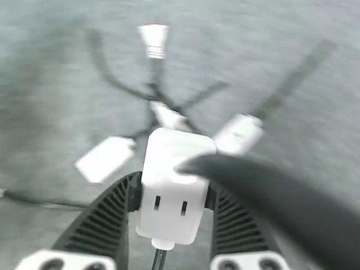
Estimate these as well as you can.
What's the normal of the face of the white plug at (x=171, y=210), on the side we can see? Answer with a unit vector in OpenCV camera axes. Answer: (-0.07, 0.28, -0.96)
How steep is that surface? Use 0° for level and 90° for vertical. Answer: 23°
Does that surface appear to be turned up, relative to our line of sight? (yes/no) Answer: no
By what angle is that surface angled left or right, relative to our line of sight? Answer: 6° left
